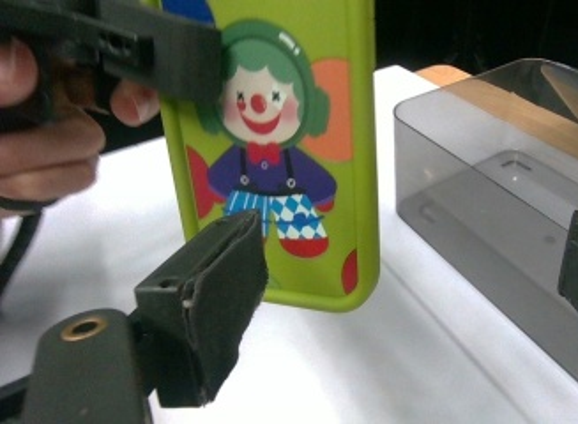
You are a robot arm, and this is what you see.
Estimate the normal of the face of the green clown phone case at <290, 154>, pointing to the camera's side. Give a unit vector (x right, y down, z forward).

x=-0.50, y=0.31, z=-0.81

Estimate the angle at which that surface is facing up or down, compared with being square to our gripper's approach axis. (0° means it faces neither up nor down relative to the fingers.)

1 deg down.

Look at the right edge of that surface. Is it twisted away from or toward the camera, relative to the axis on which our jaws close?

Toward.

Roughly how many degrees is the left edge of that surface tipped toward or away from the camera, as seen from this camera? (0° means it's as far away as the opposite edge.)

31 deg away.

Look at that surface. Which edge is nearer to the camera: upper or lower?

Upper.

